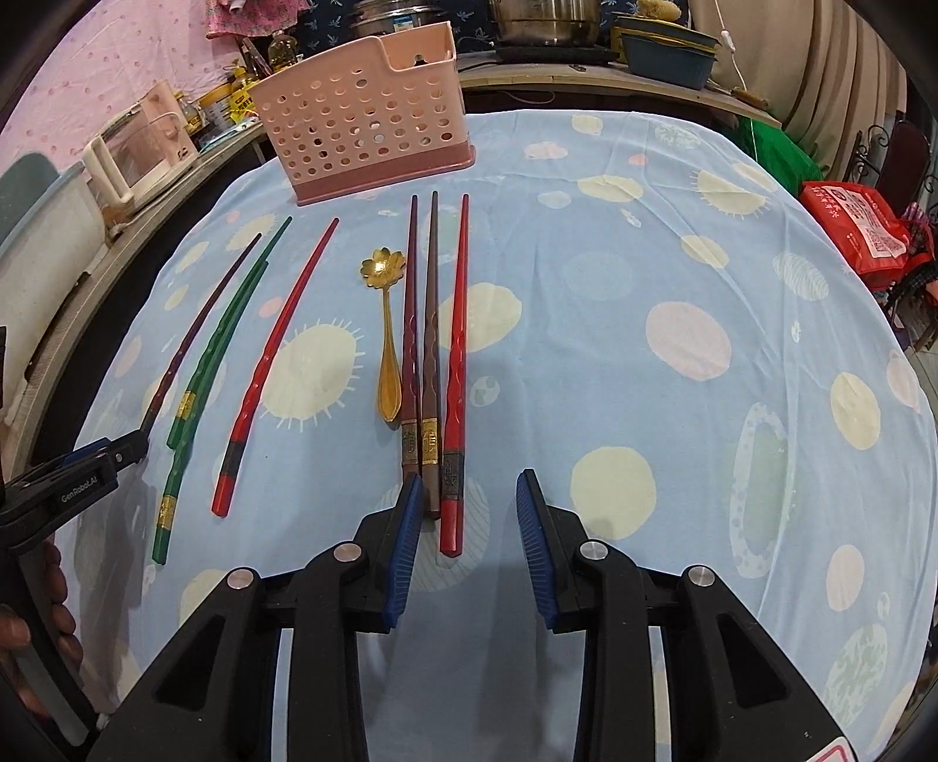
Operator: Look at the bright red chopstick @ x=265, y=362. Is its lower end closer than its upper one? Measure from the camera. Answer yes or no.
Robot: Yes
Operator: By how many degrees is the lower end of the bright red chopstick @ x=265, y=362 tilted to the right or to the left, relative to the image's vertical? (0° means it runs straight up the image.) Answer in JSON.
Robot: {"direction": "left", "degrees": 22}
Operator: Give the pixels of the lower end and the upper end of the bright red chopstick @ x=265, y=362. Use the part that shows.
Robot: x=218, y=516 and x=337, y=218
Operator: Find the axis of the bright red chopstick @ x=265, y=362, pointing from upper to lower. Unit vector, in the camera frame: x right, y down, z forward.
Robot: (-0.05, 0.83, -0.55)
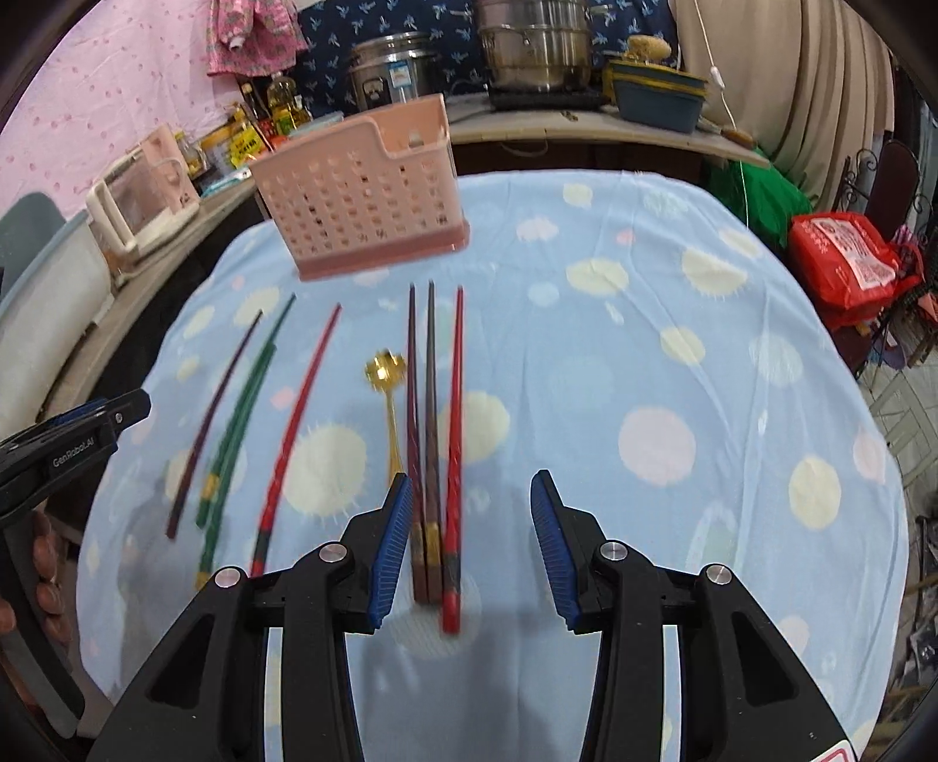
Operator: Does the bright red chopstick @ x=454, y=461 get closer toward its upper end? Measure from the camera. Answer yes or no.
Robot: No
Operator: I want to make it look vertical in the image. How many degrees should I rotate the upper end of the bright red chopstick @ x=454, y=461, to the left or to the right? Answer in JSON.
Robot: {"turn": "left", "degrees": 2}
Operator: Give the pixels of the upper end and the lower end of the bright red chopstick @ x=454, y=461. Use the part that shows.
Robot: x=460, y=286 and x=451, y=634
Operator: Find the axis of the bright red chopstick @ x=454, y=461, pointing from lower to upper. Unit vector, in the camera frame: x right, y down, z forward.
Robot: (0.01, -0.78, 0.63)
